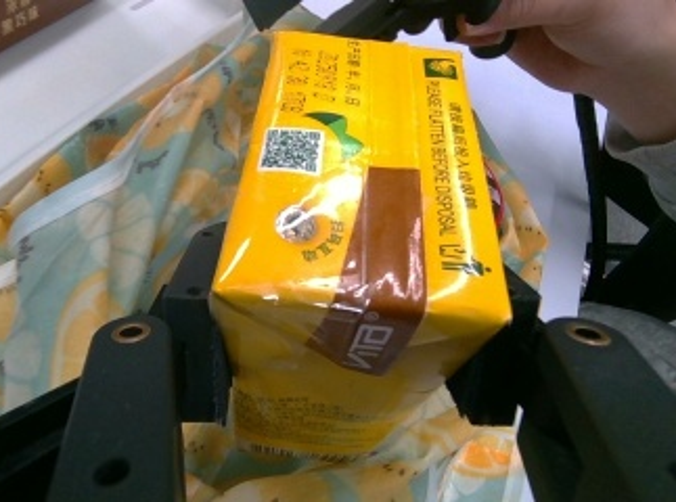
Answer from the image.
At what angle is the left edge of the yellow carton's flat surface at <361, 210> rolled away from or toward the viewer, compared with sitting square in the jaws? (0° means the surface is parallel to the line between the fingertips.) 3° toward
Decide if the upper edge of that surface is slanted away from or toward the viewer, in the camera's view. Away
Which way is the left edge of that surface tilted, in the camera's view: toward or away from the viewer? Toward
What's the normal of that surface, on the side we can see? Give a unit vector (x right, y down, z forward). x=0.16, y=-0.51, z=-0.85
